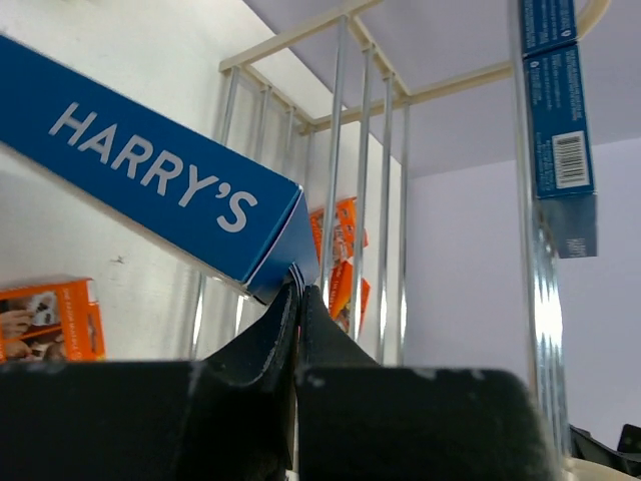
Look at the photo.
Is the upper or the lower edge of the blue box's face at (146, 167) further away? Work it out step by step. Normal (right, down, forward): x=0.05, y=-0.27, z=-0.96
Result: The upper edge.
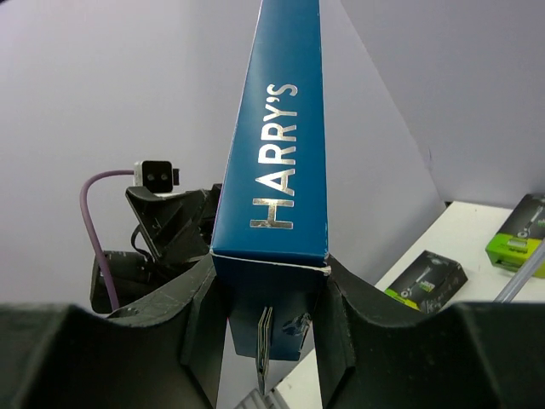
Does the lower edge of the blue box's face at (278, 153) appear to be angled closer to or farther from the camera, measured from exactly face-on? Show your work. Normal (right, down, forward): x=-0.01, y=-0.56, z=-0.83
Result: Closer to the camera.
